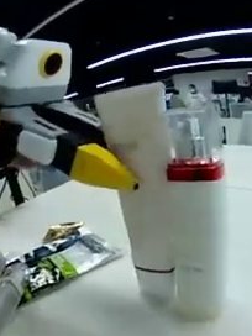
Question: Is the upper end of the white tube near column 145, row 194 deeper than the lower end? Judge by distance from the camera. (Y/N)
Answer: N

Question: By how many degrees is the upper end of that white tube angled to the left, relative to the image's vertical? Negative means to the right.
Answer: 6

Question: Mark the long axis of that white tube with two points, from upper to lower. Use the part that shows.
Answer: column 131, row 85 and column 155, row 304

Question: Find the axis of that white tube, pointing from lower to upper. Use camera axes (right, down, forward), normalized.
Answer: [-0.13, -0.98, -0.16]

